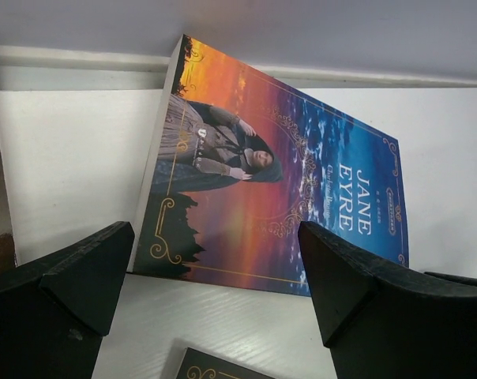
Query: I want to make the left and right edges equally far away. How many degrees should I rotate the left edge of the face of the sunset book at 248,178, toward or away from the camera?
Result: Turn it 32 degrees away from the camera.
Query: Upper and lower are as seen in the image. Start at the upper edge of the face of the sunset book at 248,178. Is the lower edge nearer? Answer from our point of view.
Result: Yes.
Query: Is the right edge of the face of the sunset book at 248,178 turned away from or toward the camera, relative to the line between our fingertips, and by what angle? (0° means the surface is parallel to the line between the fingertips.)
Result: 27 degrees away.
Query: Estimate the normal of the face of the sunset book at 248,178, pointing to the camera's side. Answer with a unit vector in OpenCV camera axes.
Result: [0.49, -0.21, -0.85]
